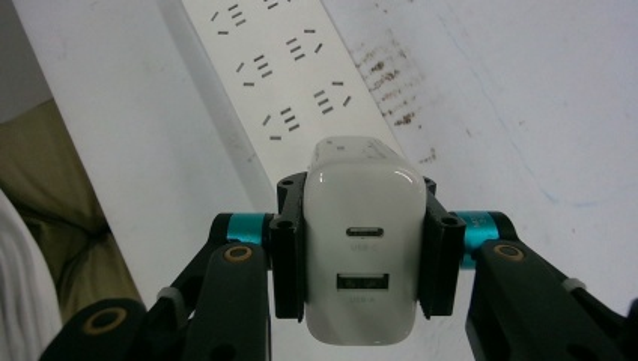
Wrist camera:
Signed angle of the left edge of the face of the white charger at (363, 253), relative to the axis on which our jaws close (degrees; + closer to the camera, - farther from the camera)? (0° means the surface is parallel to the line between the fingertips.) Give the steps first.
Normal (right, down, forward): [-0.01, 0.23, -0.97]
Line between the fingertips: [1.00, 0.01, 0.01]
Result: -1
